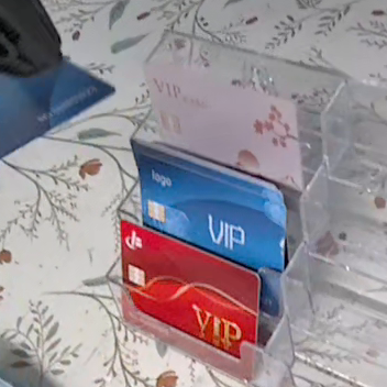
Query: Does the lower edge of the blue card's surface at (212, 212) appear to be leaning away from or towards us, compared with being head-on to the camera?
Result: away
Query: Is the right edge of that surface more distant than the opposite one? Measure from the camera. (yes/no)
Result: no
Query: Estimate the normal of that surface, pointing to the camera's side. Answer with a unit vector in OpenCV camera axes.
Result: x=-0.65, y=0.32, z=-0.70
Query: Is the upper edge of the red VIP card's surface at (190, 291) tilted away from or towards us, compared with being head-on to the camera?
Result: towards
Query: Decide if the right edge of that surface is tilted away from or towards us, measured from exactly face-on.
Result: towards
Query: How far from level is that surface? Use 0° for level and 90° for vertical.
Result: 61 deg
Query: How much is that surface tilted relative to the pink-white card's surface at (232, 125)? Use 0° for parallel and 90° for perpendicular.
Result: 16 deg
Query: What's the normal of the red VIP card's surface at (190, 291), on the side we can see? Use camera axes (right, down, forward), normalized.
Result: x=-0.64, y=0.28, z=-0.71
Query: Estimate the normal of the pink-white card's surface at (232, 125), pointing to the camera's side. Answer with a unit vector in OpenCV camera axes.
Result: x=-0.62, y=0.53, z=-0.58
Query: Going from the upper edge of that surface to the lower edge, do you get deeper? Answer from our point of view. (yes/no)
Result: yes
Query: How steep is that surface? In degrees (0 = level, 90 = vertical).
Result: 77 deg
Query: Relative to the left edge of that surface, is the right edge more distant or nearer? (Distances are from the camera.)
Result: nearer
